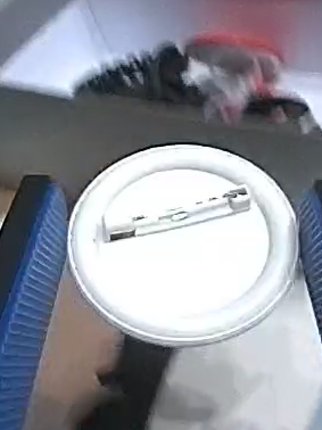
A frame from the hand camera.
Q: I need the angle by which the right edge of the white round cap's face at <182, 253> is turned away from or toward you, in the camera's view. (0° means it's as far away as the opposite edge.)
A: away from me by 2°
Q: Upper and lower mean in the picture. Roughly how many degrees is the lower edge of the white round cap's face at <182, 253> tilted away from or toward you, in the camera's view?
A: toward me by 22°
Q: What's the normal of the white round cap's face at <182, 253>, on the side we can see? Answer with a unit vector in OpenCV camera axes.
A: x=0.01, y=-0.43, z=-0.90
